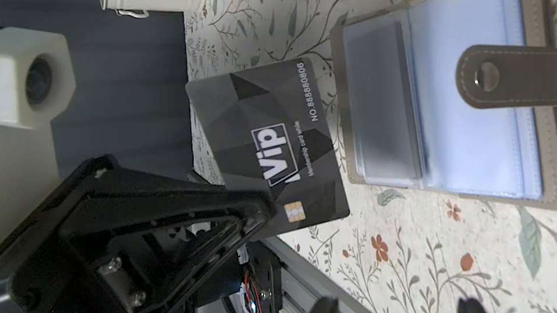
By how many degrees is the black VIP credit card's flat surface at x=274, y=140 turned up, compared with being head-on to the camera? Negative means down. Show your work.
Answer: Normal (right, down, forward): [-0.11, 0.52, -0.85]
Result: -30
